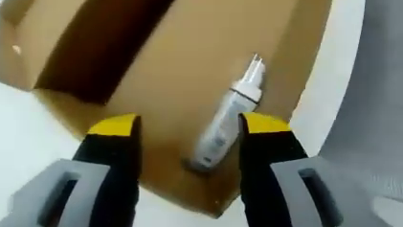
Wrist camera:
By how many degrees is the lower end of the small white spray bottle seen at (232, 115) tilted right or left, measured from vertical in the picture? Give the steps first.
Ends: lower (196, 169); upper (262, 57)
Result: Left by 30 deg.
